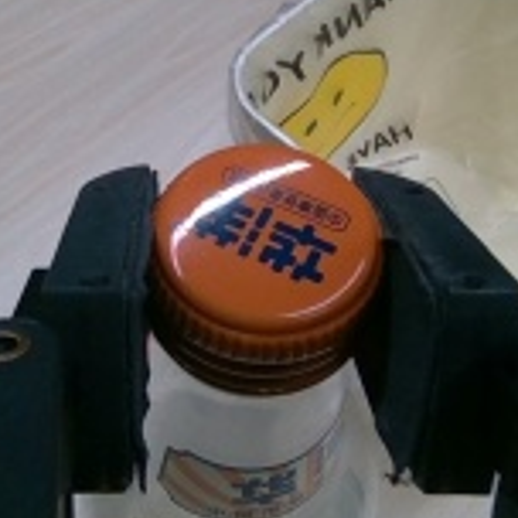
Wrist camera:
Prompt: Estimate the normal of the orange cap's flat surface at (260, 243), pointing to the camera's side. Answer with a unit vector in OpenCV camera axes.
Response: x=0.07, y=-0.62, z=-0.78

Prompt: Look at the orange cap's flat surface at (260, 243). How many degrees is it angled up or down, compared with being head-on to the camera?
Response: 40 degrees up

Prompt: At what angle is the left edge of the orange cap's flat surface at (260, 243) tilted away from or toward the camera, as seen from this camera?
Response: 5 degrees toward the camera

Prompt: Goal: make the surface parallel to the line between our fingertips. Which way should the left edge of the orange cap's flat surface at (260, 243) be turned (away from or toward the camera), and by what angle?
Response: 0 degrees

